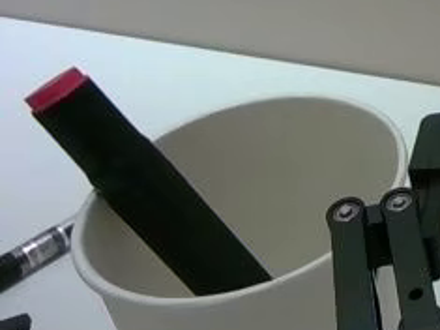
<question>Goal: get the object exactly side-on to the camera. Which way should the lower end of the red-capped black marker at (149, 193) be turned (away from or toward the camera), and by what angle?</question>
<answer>Turn it 15° toward the camera.</answer>
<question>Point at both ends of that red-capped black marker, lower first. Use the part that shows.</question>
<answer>(247, 300) and (47, 82)</answer>
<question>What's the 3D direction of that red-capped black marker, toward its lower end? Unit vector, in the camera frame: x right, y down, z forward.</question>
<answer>[0.62, 0.74, 0.28]</answer>
